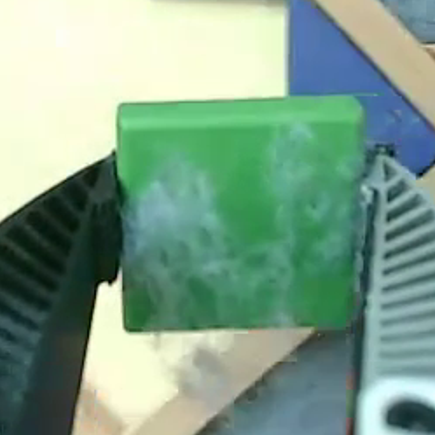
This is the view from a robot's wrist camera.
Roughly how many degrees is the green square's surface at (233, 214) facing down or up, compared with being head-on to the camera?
21° down
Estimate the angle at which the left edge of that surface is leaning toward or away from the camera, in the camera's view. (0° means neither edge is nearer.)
7° toward the camera
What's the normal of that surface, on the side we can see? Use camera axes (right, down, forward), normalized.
[0.10, 0.36, -0.93]
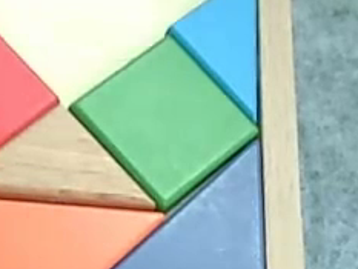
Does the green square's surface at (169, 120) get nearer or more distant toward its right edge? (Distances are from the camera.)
More distant
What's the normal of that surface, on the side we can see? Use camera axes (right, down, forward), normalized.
[0.25, -0.48, -0.84]
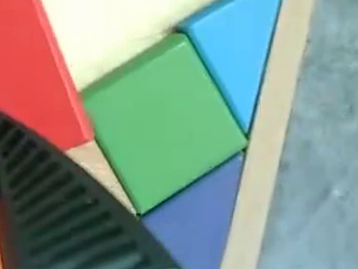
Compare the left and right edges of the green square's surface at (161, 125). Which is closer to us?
The left edge
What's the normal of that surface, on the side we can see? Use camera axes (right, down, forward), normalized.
[0.40, 0.16, -0.90]
